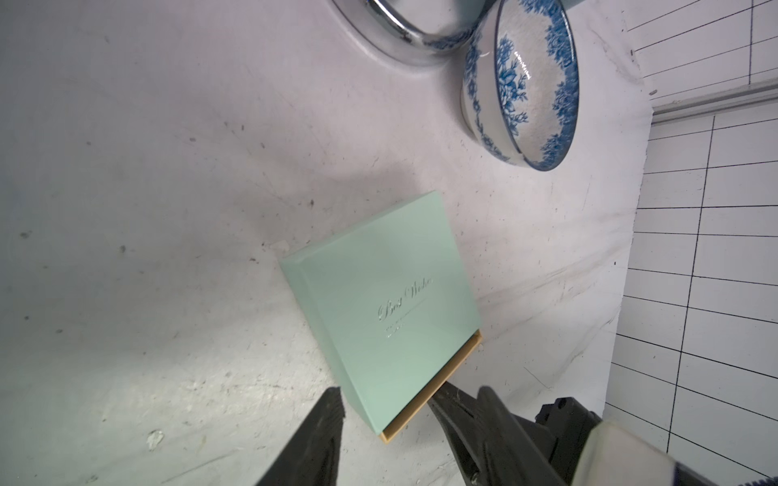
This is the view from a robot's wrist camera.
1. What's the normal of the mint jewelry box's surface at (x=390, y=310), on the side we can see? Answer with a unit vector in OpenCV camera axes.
(0.59, 0.02, -0.81)
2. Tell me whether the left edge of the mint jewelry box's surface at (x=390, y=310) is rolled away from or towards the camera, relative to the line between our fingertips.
towards the camera
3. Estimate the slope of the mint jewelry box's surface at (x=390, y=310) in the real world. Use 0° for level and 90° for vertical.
5°
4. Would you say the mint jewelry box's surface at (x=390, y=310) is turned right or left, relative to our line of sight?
right
